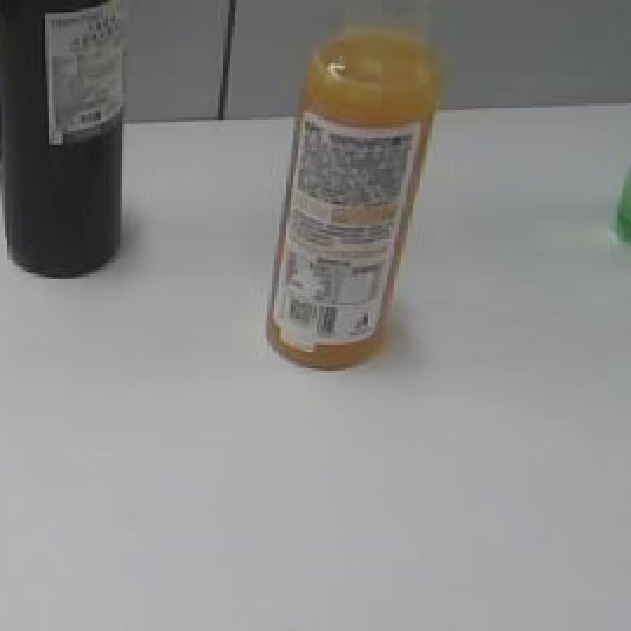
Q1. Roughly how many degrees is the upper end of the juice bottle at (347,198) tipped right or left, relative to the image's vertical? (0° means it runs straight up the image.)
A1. right by 11 degrees

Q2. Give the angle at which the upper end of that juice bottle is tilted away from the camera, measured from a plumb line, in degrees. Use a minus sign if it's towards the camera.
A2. 1

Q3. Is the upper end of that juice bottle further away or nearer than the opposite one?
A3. nearer

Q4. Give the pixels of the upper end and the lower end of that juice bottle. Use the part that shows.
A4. (382,14) and (316,366)

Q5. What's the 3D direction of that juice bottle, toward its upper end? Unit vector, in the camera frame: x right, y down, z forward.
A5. x=0.12, y=-0.80, z=-0.58

